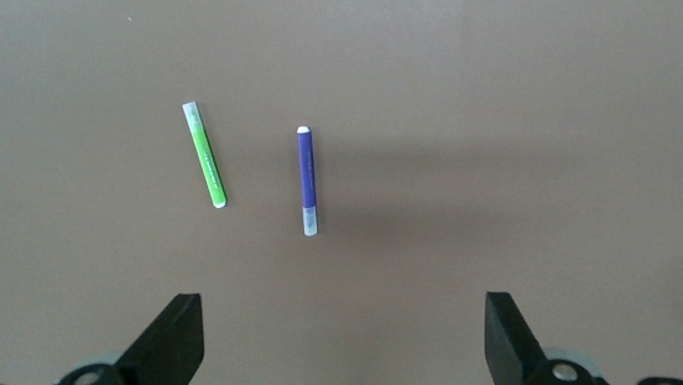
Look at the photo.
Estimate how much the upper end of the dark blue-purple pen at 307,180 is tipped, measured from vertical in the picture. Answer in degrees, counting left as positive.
3

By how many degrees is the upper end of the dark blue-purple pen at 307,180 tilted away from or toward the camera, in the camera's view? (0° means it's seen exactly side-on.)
18° toward

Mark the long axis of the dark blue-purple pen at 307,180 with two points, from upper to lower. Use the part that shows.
304,126 and 311,235

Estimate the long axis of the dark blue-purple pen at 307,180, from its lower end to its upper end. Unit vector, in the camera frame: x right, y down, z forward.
x=-0.05, y=-0.94, z=-0.33

